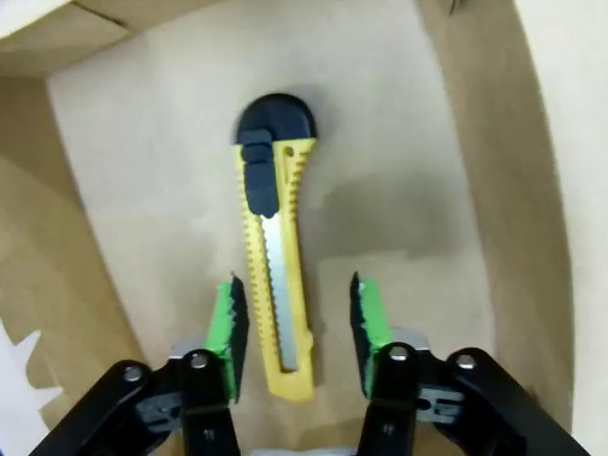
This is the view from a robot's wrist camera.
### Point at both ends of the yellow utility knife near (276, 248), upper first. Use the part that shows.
(265, 94) and (289, 401)

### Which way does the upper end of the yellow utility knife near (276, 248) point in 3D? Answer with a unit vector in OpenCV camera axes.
x=-0.06, y=-0.95, z=-0.29

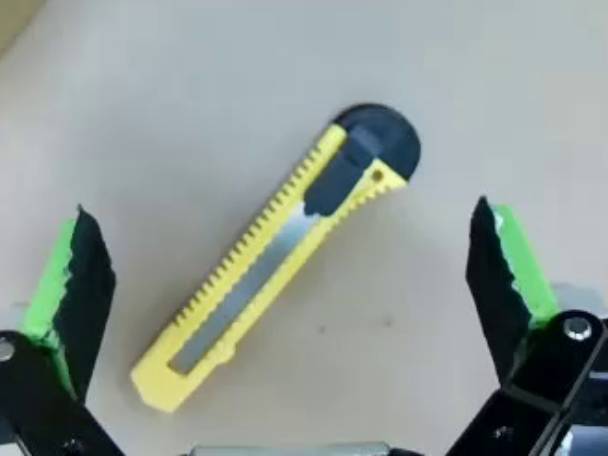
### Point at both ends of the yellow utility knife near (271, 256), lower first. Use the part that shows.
(142, 398) and (394, 109)

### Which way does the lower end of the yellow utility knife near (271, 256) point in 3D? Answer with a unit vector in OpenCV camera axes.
x=-0.64, y=0.77, z=0.01

